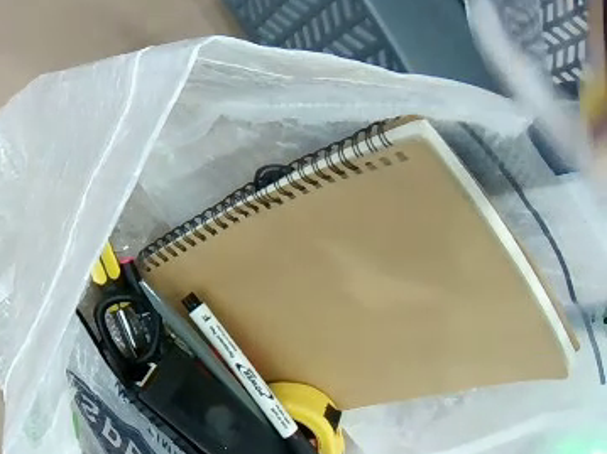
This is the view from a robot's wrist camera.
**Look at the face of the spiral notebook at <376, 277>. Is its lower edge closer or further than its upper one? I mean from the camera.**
Further

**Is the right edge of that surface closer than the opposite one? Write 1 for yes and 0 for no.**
1

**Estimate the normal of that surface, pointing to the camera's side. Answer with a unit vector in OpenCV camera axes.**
x=-0.38, y=0.64, z=-0.67

